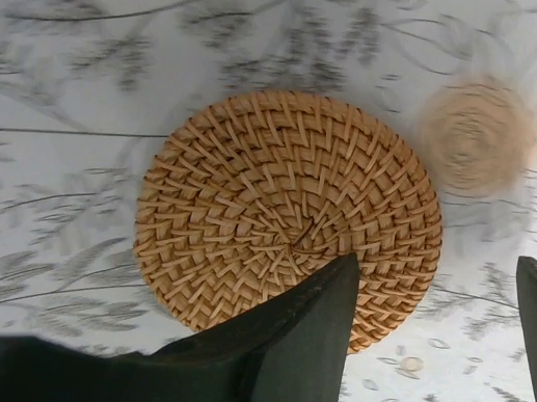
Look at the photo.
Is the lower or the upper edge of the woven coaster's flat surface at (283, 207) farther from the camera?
the lower edge

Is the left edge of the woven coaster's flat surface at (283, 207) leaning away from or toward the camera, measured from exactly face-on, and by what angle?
11 deg away from the camera

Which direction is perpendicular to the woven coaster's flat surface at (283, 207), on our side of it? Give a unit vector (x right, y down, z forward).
(-0.20, 0.33, -0.92)

